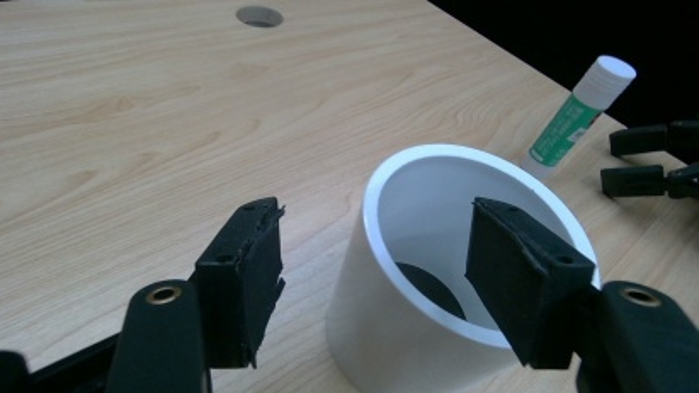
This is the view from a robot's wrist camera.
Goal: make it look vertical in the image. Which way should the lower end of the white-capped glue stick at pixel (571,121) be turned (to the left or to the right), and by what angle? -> turn it 40 deg to the right
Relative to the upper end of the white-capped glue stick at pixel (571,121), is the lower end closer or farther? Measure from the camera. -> farther
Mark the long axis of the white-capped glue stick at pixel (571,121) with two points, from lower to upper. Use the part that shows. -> (529,172) and (622,61)
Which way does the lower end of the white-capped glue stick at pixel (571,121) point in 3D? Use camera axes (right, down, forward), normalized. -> [-0.19, 0.63, 0.75]
